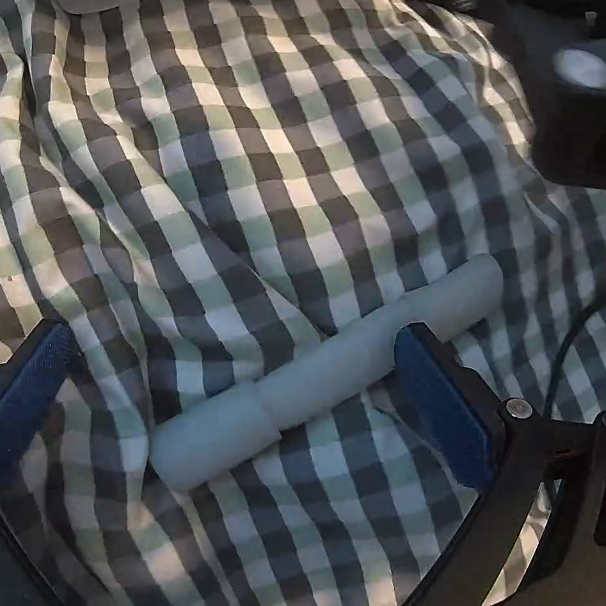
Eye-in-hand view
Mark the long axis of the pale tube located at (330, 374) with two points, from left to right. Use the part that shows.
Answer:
(150, 460) and (494, 260)
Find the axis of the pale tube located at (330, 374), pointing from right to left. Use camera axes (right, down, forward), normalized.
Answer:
[-0.86, 0.47, -0.21]
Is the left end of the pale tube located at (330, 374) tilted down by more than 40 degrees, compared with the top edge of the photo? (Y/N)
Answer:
N
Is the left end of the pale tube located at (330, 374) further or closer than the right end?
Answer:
closer
